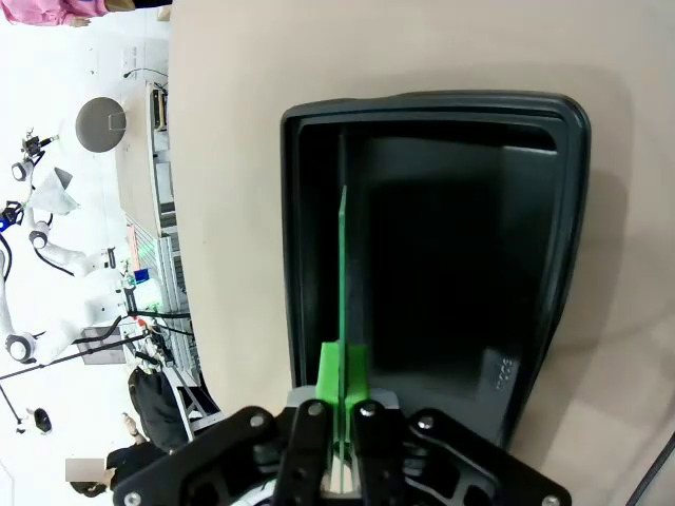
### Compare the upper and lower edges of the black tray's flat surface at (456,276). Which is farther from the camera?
the lower edge

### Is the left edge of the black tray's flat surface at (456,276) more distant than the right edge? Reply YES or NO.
YES

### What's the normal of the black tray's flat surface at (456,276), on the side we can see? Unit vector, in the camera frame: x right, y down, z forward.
x=-0.78, y=0.19, z=-0.60

